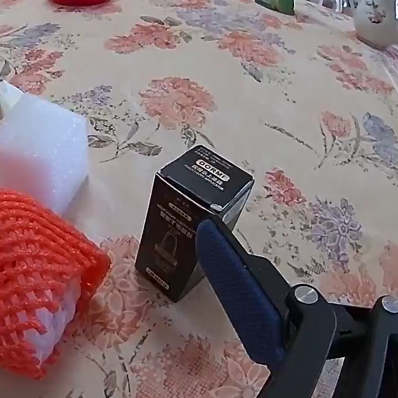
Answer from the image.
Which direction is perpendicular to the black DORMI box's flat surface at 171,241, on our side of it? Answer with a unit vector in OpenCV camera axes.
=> [-0.56, 0.47, -0.68]
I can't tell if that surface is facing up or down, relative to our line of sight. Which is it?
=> Down
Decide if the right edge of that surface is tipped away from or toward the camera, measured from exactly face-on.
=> Toward the camera
